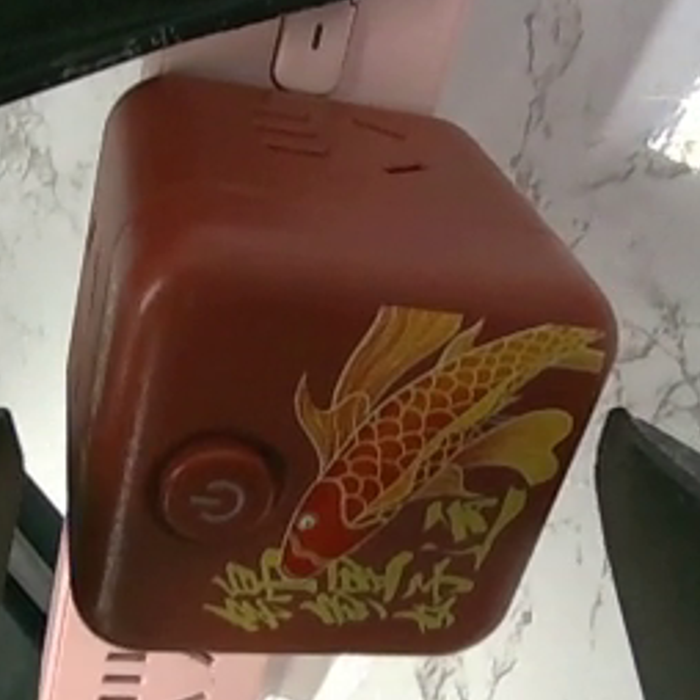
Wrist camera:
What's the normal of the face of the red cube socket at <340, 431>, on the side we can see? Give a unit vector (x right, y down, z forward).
(0.21, 0.50, -0.84)
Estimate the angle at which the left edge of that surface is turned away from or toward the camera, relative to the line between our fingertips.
Toward the camera by 10 degrees.
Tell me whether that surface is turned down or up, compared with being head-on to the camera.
Down.
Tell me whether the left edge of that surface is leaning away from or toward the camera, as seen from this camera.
Toward the camera.
